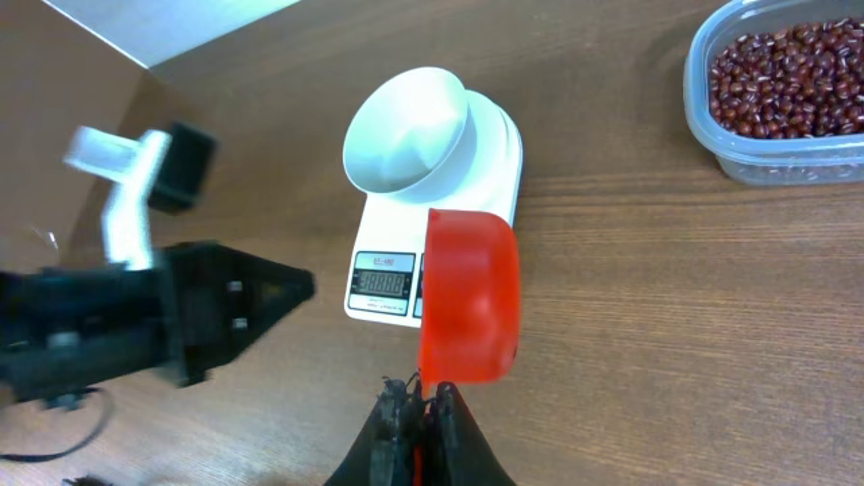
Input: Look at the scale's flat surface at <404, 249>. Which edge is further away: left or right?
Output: the left edge
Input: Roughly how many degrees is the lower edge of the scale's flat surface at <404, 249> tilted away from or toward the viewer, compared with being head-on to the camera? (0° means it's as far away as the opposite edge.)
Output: toward the viewer by 15°
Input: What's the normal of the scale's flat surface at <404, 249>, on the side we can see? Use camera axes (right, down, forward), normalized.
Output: [-0.51, -0.22, -0.83]
